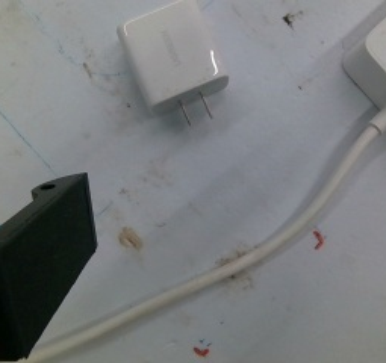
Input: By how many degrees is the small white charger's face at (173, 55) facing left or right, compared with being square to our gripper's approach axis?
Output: 0 deg
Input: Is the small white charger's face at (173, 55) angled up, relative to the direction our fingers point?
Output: yes
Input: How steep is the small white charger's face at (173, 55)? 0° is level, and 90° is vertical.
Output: 2 deg
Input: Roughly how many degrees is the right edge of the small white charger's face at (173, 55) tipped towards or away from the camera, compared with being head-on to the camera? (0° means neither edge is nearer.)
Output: towards the camera by 8 deg
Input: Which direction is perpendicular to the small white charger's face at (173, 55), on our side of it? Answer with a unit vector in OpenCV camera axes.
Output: x=-0.07, y=-0.05, z=-1.00
